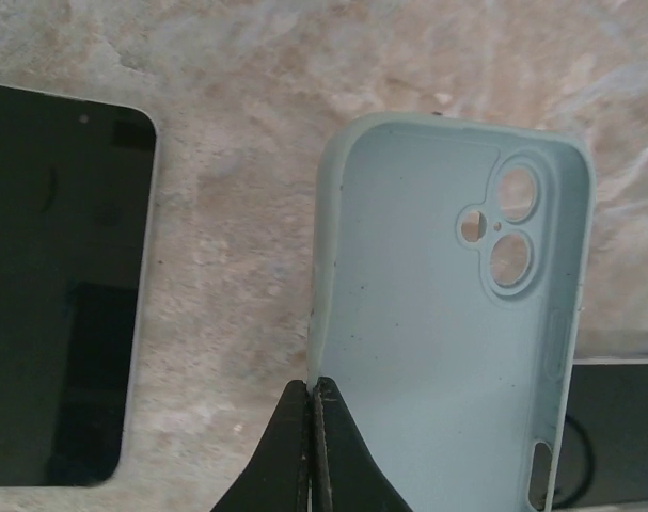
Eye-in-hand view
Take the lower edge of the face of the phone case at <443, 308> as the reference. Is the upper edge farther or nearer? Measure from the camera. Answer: nearer
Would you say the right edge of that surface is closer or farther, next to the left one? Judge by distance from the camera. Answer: farther
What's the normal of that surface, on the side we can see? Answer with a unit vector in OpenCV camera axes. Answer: x=0.27, y=0.08, z=-0.96
